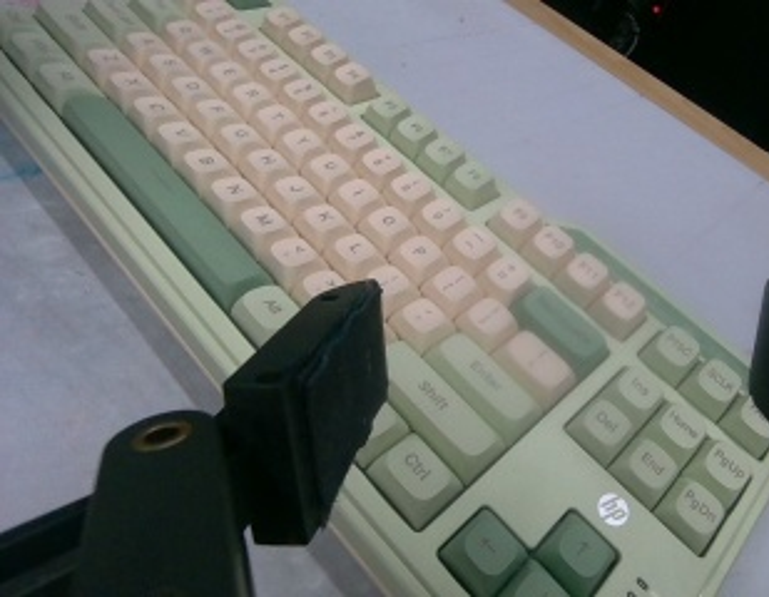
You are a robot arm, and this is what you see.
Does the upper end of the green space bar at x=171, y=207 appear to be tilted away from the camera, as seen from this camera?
Yes.

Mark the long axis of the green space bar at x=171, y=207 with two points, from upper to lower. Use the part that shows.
x=75, y=98 and x=249, y=296

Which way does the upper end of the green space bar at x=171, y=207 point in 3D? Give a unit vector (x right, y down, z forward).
[-0.62, -0.64, 0.46]

